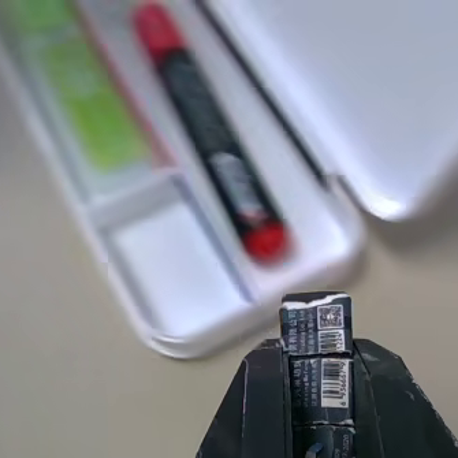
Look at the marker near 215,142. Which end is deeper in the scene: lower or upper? the upper end
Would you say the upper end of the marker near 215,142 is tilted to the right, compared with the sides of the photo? no
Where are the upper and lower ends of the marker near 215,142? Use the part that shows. 142,5 and 276,260
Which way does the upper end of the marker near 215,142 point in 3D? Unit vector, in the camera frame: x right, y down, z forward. (-0.40, -0.80, 0.45)
